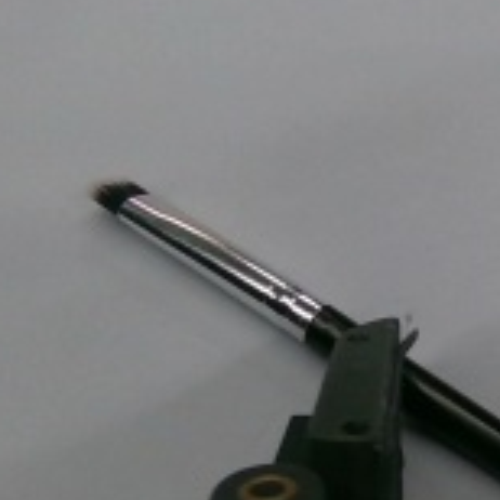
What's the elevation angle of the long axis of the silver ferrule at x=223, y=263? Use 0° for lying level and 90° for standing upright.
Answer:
2 degrees
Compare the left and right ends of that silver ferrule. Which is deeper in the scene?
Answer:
the left end
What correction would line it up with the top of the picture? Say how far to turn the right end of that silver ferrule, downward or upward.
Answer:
turn it 33 degrees upward
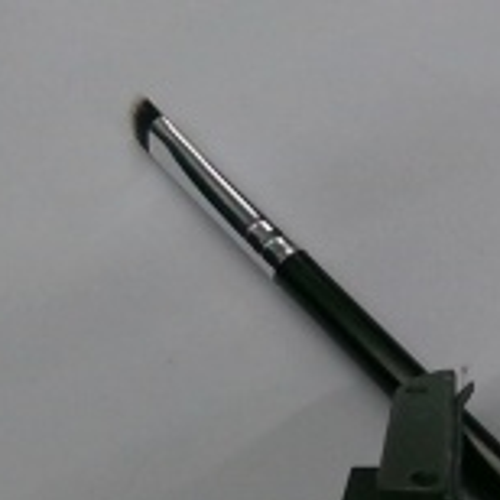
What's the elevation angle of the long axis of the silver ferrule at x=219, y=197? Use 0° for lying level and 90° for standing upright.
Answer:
1 degree
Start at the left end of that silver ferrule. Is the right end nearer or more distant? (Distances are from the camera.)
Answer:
nearer
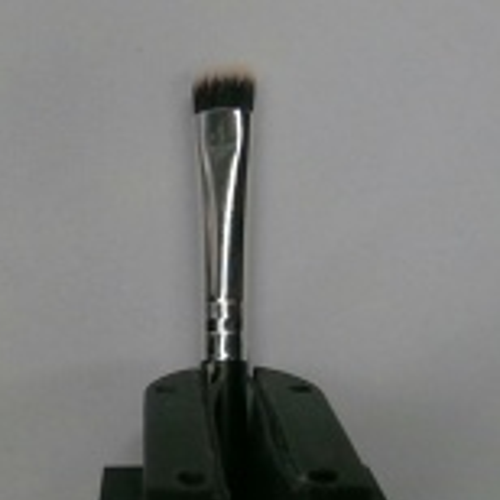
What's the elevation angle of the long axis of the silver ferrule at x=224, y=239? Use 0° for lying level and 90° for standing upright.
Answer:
1 degree
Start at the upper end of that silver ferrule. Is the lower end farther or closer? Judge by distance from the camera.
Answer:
closer
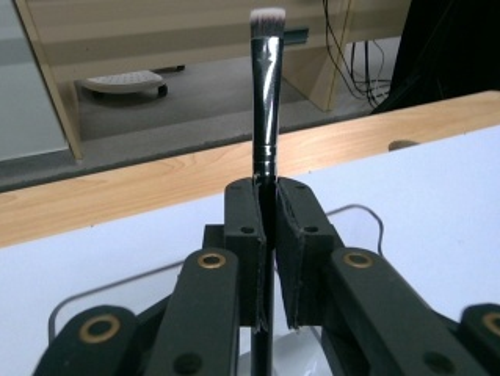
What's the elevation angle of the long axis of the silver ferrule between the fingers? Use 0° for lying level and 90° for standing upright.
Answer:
51 degrees
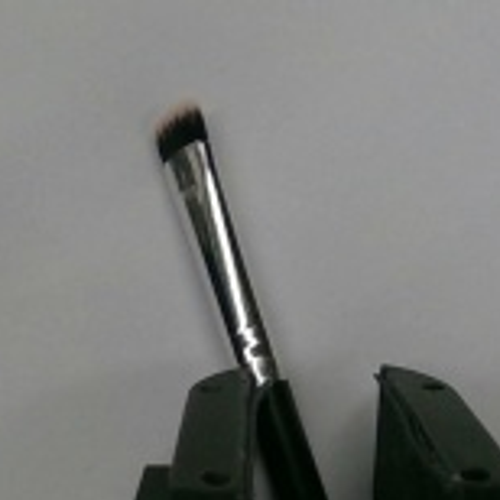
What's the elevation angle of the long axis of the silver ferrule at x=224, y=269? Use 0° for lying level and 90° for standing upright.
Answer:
0 degrees
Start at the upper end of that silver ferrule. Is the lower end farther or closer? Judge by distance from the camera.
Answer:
closer
